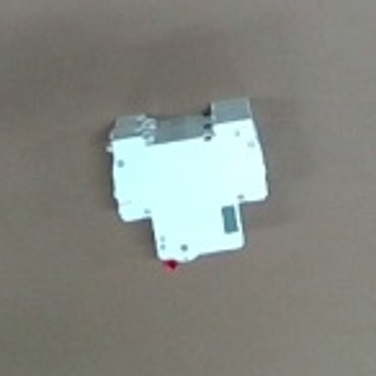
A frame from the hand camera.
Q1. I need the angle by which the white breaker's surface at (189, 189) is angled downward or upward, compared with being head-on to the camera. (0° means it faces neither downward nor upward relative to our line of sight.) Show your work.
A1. Normal (right, down, forward): [0.00, 0.39, -0.92]
Result: Downward by 23 deg.

